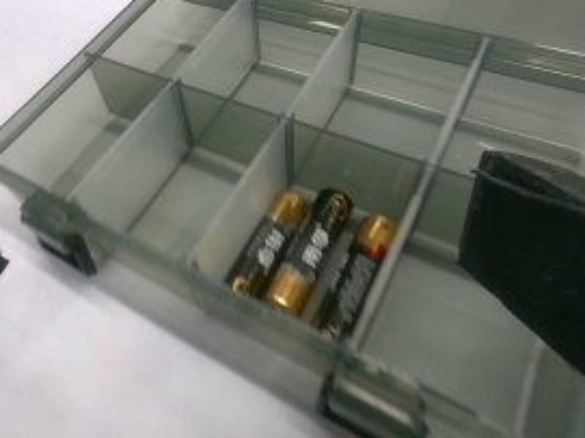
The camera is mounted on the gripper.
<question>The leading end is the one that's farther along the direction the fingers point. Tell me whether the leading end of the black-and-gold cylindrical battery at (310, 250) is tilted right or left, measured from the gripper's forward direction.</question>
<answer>right</answer>
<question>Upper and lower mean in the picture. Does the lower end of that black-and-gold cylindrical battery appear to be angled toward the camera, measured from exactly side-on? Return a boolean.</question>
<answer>true</answer>
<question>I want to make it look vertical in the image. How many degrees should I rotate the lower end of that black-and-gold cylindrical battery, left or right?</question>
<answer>turn it right by 26 deg</answer>
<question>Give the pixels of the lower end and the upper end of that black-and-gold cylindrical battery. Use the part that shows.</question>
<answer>(281, 310) and (339, 191)</answer>
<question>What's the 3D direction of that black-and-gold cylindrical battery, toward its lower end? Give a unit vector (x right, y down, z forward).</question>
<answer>(-0.40, 0.76, -0.51)</answer>
